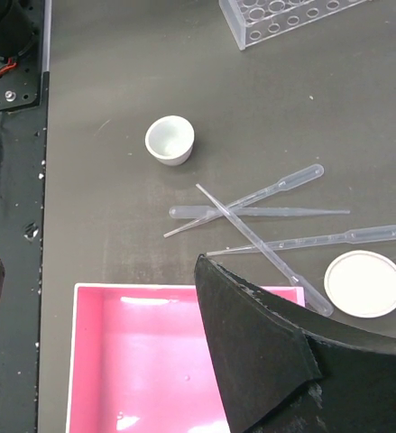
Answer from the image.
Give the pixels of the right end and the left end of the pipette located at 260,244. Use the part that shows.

332,313 and 197,184

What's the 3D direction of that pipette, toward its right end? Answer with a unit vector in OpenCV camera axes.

[0.69, 0.70, -0.17]

